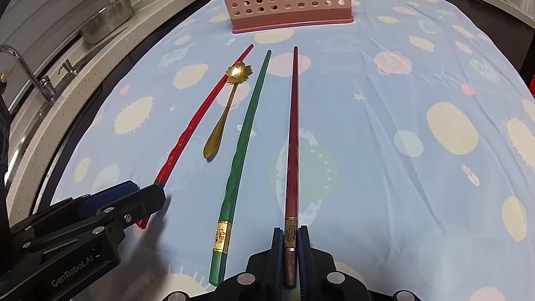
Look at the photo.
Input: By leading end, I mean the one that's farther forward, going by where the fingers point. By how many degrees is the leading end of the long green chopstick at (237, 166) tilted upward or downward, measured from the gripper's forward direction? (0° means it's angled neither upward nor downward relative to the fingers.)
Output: Up by 46 degrees.
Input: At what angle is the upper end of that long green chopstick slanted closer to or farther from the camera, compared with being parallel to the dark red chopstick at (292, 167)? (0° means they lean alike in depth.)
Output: Closer by 1 degree.
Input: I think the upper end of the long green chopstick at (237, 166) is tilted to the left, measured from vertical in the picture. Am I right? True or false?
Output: False.
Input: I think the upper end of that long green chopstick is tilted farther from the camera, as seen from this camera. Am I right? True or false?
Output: True.
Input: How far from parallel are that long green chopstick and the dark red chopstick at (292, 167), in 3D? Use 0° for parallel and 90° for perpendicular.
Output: 3 degrees.
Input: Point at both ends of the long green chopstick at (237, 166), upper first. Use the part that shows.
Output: (270, 50) and (215, 286)
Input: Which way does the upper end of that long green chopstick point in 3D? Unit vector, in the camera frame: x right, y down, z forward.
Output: x=0.13, y=-0.80, z=0.59
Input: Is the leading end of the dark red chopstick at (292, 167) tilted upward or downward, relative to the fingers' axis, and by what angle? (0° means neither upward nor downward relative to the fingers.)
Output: Up by 46 degrees.
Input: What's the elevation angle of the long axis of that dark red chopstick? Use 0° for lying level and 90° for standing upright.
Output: 1 degree.
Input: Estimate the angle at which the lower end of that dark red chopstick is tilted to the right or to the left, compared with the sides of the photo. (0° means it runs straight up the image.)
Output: Left by 2 degrees.
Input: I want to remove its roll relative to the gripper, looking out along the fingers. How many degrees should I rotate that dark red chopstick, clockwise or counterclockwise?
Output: Turn it CCW by 2 degrees.
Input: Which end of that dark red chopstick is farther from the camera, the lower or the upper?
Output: Upper.
